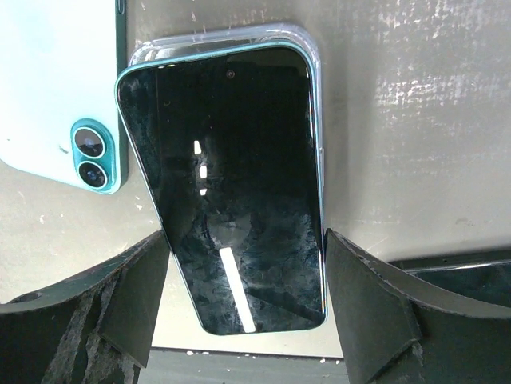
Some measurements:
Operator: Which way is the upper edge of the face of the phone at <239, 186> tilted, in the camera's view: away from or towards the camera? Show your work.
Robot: Normal (right, down, forward): [-0.07, 0.48, -0.87]
Result: Towards
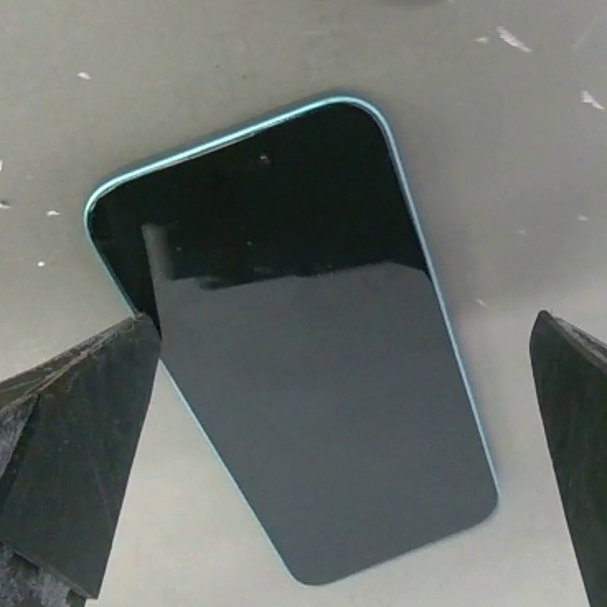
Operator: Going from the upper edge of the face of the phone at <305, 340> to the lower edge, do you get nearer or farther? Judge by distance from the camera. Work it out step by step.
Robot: Normal (right, down, forward): [0.13, 0.49, -0.86]
Result: Farther
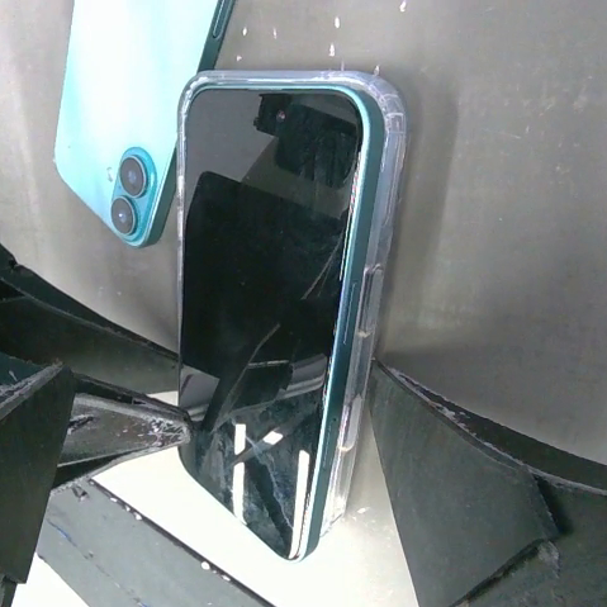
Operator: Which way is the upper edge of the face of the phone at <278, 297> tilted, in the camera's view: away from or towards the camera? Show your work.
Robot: Normal (right, down, forward): [-0.60, 0.21, -0.77]
Result: Towards
